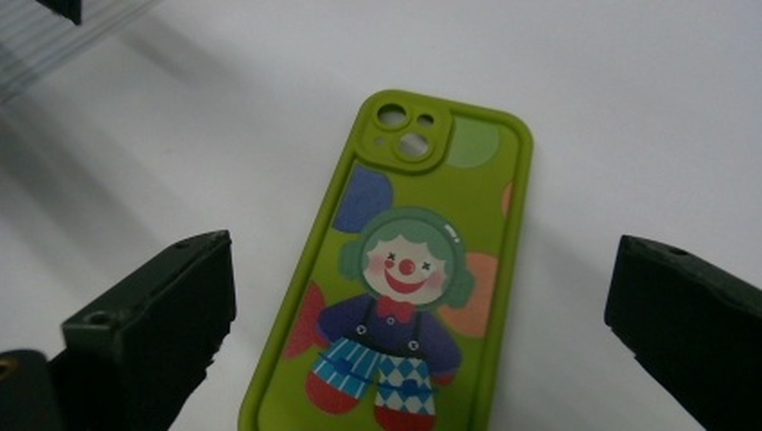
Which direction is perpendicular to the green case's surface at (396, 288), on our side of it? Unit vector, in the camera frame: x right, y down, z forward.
x=-0.05, y=-0.42, z=-0.90
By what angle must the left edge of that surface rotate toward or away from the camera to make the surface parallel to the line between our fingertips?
Turn it toward the camera by 3 degrees.
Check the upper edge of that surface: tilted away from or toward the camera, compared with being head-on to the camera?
Away.
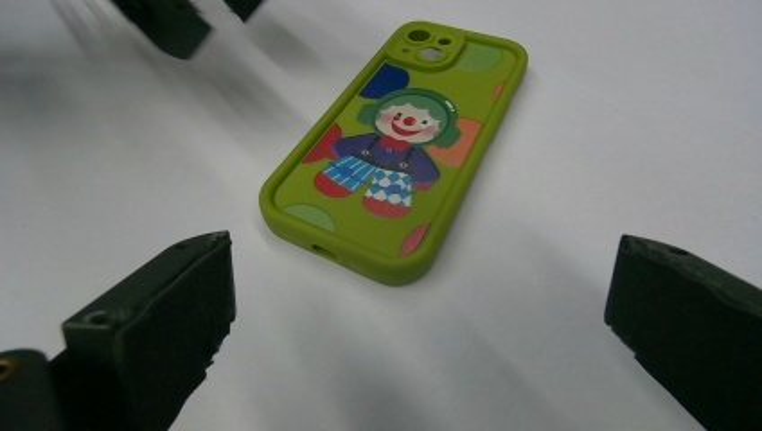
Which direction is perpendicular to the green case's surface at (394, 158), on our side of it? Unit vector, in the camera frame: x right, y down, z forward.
x=-0.07, y=-0.57, z=-0.82
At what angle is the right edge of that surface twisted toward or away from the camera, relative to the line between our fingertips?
Toward by 4 degrees.
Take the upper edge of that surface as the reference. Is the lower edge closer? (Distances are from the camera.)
Yes.
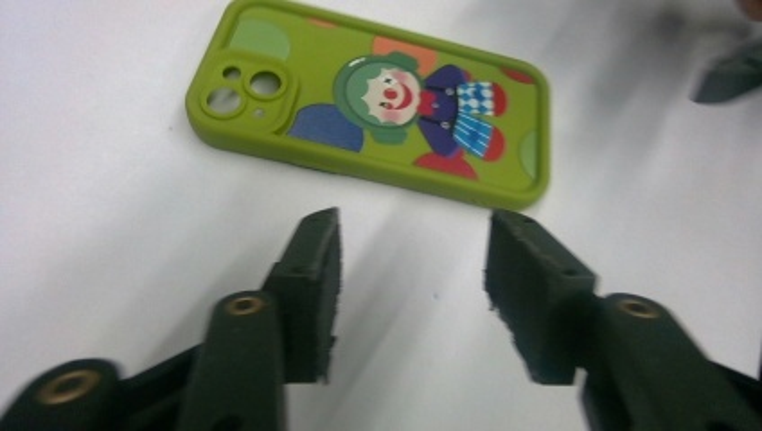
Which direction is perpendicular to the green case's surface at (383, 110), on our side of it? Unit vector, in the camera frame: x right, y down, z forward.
x=0.16, y=-0.35, z=-0.92
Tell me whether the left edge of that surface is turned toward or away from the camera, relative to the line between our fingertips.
Toward.
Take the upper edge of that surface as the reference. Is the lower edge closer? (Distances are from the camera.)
Yes.
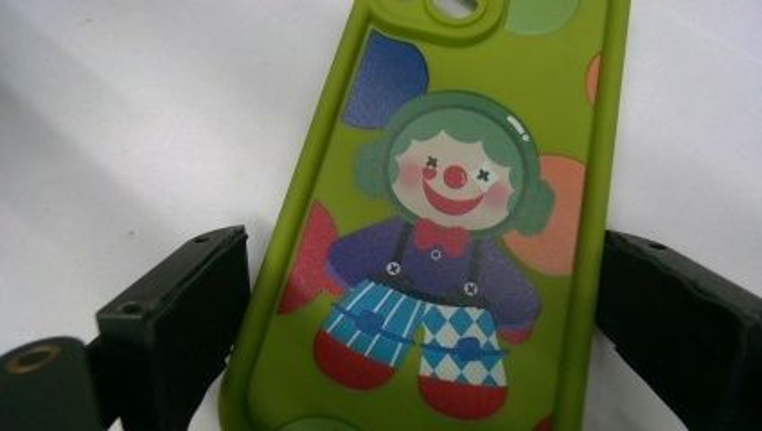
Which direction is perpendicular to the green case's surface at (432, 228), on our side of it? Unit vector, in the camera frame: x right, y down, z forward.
x=-0.02, y=-0.28, z=-0.96
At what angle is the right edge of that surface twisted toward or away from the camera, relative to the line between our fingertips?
Toward by 1 degree.
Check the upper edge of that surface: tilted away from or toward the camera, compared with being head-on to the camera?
Away.
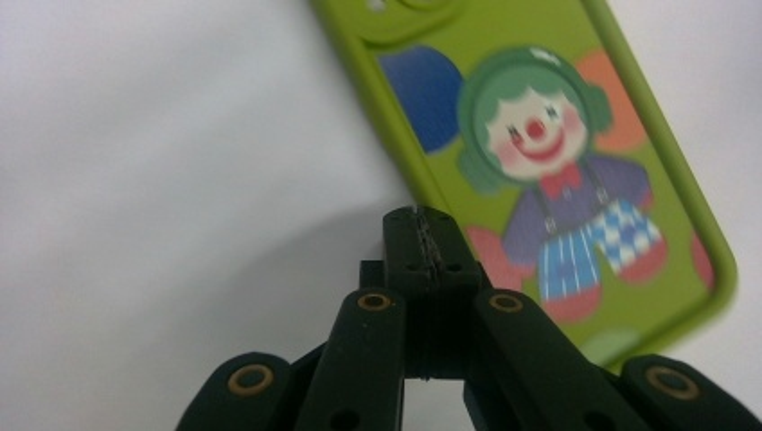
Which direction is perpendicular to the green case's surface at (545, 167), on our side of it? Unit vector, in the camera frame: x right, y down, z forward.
x=0.12, y=-0.03, z=-0.99
